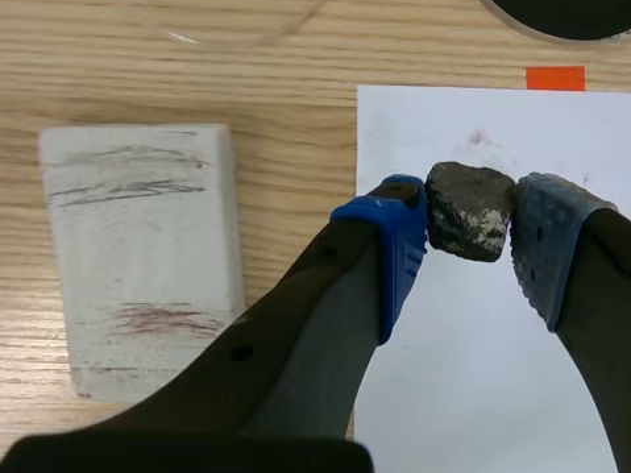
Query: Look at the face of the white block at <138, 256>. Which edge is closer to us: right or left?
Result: Right
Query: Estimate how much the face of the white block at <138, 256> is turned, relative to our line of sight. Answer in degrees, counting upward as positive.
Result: -19
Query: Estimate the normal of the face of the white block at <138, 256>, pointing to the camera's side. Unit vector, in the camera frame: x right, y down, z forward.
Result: (-0.21, 0.26, -0.94)
